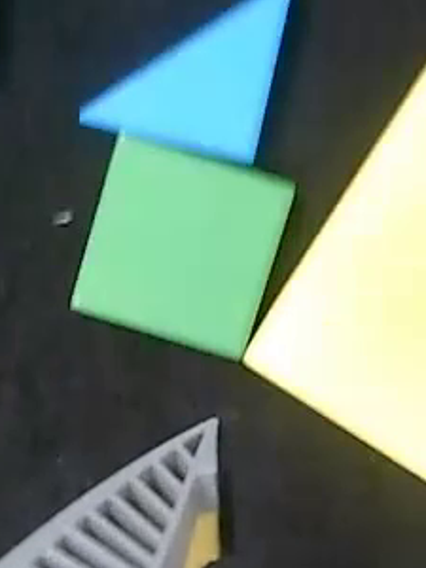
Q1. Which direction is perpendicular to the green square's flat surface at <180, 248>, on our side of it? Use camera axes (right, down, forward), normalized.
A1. x=-0.05, y=0.15, z=-0.99

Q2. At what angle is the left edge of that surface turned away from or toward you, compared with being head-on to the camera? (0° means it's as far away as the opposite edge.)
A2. away by 5°

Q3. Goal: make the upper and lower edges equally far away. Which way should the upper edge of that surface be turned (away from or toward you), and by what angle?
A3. turn it away from me by 6°

